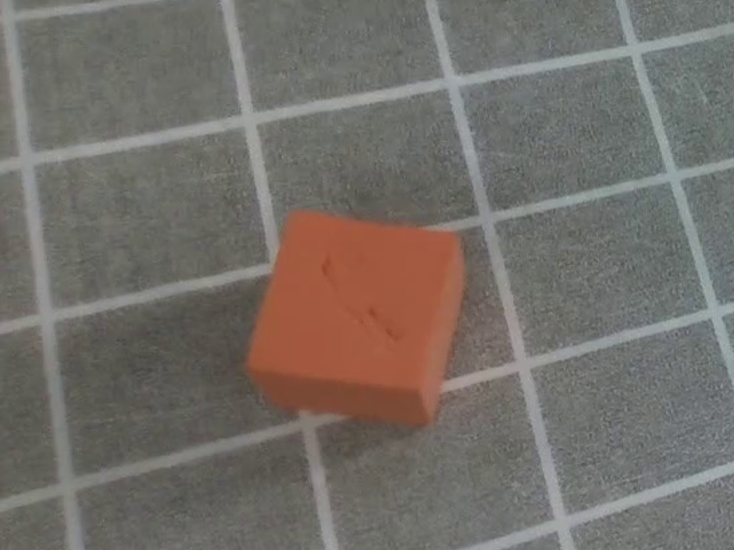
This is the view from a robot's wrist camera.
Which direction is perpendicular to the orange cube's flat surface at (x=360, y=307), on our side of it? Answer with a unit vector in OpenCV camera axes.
(-0.10, -0.29, -0.95)

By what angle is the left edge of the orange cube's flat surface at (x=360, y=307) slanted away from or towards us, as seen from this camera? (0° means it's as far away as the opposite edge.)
6 deg away from us

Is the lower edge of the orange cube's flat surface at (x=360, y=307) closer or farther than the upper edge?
closer

